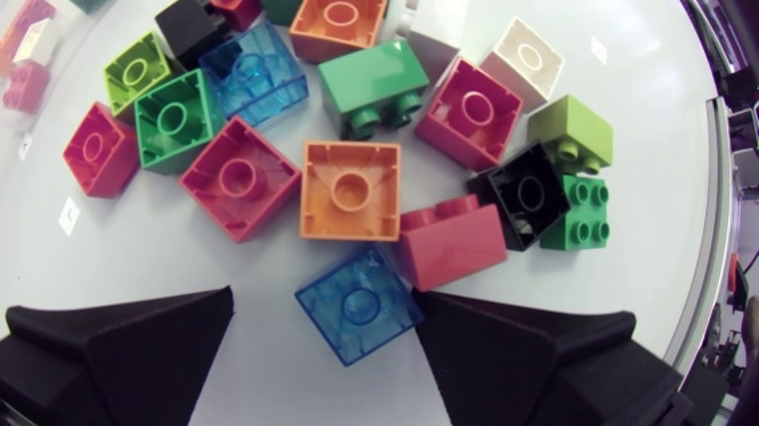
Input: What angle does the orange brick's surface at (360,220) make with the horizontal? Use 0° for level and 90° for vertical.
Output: 8°
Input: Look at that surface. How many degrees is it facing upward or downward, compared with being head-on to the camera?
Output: 9° up
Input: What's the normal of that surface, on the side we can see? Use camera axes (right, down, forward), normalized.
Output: (0.15, -0.18, -0.97)
